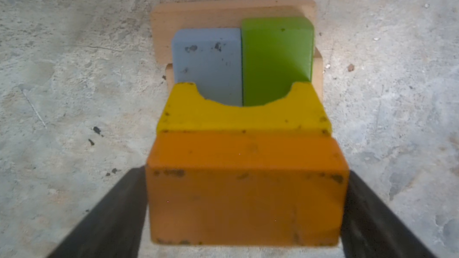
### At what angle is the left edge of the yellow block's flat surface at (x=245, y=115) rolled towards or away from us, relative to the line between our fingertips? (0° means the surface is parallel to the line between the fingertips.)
0 degrees

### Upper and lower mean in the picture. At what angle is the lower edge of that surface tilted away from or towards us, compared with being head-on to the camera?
towards us by 55 degrees

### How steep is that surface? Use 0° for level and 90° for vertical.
89 degrees

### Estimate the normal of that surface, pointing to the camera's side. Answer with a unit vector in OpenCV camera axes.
(-0.01, -0.80, -0.60)

